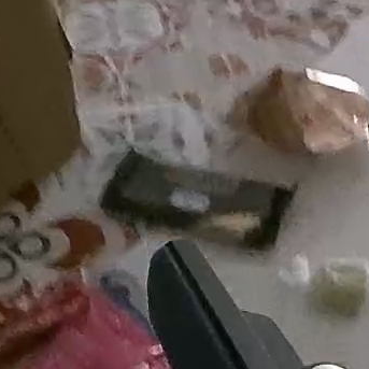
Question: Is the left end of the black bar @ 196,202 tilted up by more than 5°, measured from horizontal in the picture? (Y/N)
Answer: Y

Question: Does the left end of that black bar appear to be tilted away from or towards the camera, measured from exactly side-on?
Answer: Away from the camera.

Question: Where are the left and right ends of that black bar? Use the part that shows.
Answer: 105,180 and 287,224

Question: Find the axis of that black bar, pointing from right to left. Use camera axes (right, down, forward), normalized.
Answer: x=-0.91, y=-0.22, z=0.34

